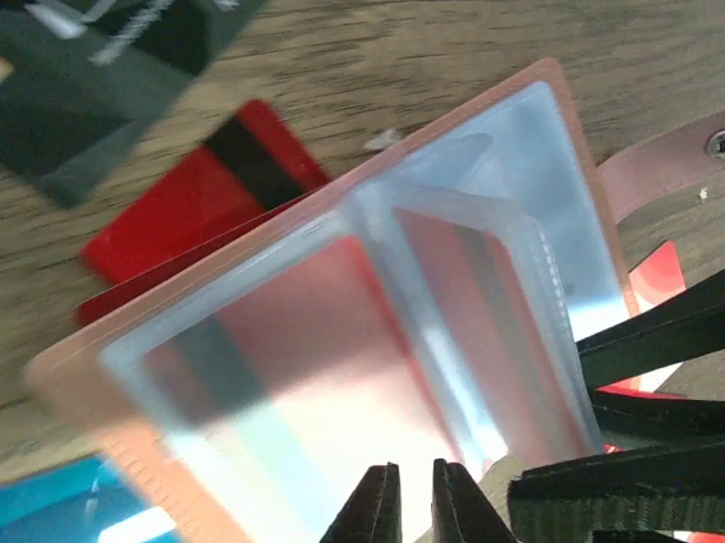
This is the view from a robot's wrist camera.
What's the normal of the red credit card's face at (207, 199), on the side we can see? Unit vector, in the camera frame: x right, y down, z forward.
x=0.38, y=0.10, z=-0.92

